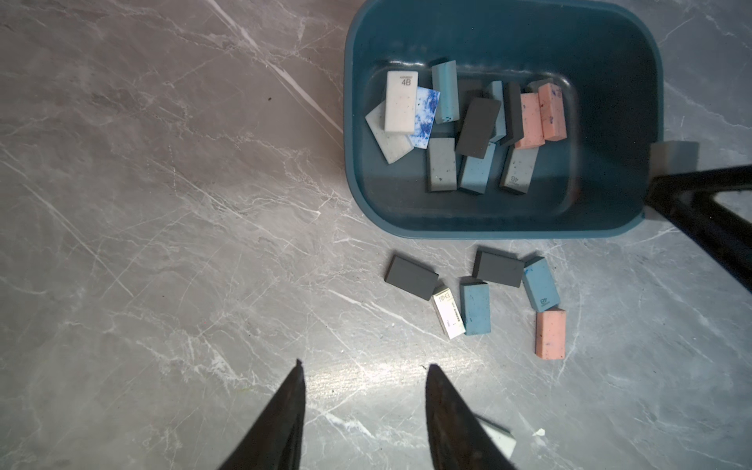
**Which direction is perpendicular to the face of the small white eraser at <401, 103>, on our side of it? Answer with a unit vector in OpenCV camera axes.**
x=-0.03, y=0.12, z=-0.99

